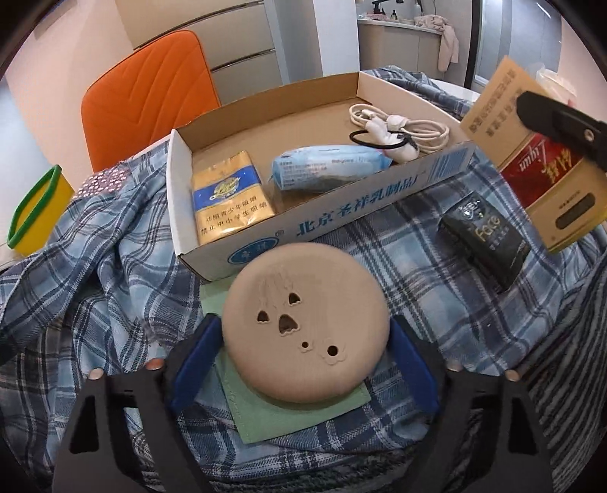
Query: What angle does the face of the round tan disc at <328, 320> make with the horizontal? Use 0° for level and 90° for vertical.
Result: 5°.
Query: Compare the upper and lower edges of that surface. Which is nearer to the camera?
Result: Lower.
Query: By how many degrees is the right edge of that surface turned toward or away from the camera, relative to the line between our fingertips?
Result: Toward by 3°.
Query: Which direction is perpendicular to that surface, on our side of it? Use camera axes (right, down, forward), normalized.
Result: (-0.03, -0.52, -0.85)
